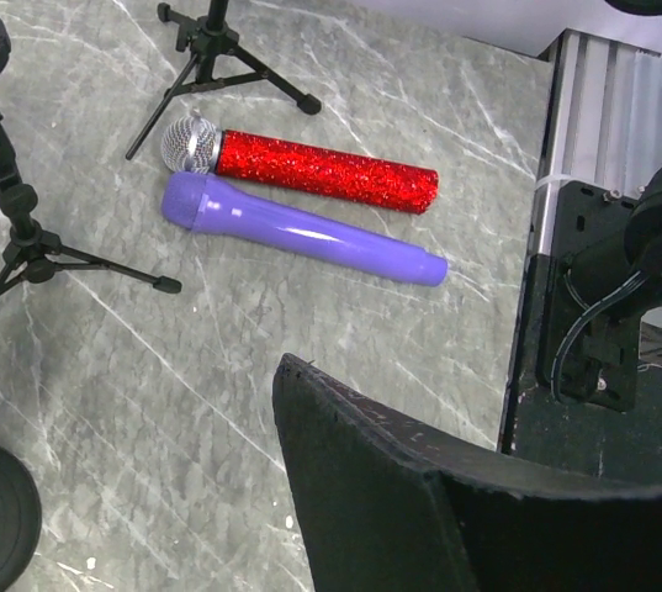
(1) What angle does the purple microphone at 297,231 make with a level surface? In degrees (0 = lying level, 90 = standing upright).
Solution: 5°
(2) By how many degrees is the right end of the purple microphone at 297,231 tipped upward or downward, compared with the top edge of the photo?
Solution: 17° down
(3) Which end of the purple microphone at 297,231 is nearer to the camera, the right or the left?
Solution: left
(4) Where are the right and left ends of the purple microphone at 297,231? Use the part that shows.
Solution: 444,275 and 165,192
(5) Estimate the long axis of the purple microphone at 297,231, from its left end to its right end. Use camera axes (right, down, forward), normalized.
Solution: (0.90, 0.28, 0.33)
